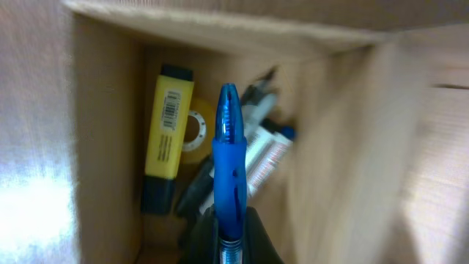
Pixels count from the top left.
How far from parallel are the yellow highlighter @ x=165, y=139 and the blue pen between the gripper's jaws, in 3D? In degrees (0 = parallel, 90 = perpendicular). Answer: 15°
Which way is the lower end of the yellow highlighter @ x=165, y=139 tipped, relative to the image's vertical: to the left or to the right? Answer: Left
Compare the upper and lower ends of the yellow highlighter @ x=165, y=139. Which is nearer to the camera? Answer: Upper
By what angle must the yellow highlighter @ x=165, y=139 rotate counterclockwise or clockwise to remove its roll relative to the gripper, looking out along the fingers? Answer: Turn it CCW by 14°
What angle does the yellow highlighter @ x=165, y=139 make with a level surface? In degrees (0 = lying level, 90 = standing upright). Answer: 2°
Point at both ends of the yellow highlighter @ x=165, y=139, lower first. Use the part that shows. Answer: x=152, y=214 and x=178, y=67
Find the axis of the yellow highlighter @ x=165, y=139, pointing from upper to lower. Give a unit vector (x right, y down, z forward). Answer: x=-0.24, y=0.94, z=0.23
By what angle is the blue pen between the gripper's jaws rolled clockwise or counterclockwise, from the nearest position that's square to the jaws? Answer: CCW by 1°
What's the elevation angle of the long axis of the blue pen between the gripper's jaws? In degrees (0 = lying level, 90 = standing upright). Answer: 2°
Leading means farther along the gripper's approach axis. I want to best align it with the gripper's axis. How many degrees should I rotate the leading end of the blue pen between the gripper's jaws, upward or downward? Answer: Turn it down by 75°
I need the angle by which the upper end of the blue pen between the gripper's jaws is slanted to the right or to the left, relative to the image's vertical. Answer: Left by 1°
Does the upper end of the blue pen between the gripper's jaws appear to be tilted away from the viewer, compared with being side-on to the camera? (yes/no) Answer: No
